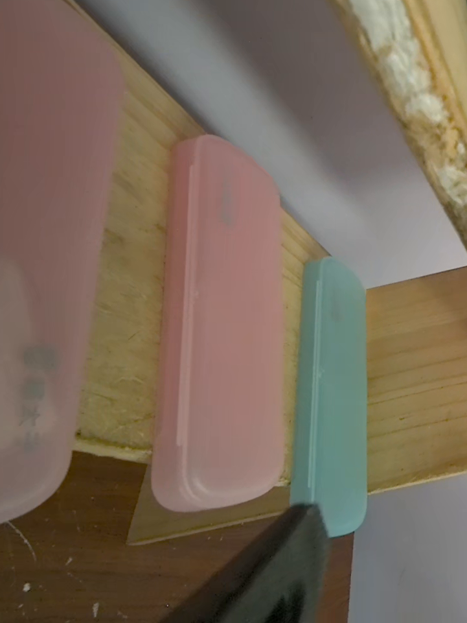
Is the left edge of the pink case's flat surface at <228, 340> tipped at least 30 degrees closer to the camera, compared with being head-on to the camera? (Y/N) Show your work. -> Normal (right, down, forward): (0.74, -0.20, -0.65)
Result: Y
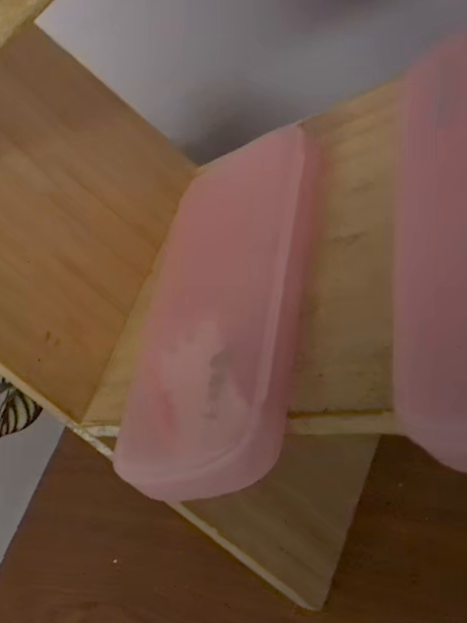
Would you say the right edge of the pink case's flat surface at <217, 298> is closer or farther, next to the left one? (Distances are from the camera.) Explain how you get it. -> Normal (right, down, forward): (-0.62, -0.56, -0.55)
Result: closer
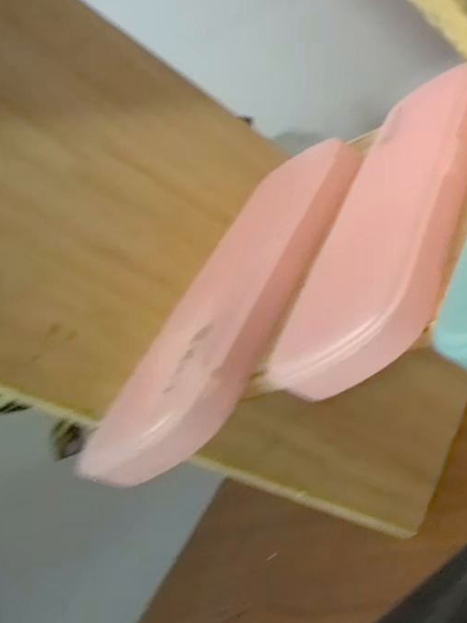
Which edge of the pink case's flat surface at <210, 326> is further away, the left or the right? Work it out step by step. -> Normal (right, down, forward): (-0.78, -0.56, -0.28)
Result: left
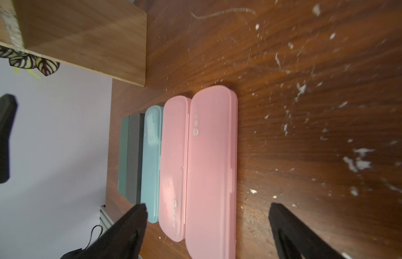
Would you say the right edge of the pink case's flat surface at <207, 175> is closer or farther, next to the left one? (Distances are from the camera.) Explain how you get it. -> Normal (right, down, forward): (-0.73, -0.09, -0.68)
Result: closer
